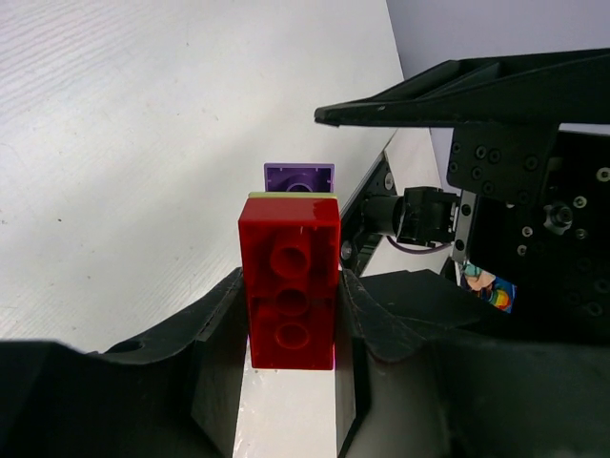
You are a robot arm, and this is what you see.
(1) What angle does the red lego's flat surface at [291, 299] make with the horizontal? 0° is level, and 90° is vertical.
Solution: 54°.
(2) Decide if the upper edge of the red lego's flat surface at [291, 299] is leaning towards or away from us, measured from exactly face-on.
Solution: Towards.
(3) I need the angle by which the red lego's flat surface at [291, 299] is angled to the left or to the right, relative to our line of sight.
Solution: 3° left.
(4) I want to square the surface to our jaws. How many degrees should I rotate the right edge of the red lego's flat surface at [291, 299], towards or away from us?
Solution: Turn it 1° away from us.
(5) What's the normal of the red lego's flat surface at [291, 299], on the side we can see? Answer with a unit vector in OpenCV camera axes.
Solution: (-0.01, 0.44, -0.90)
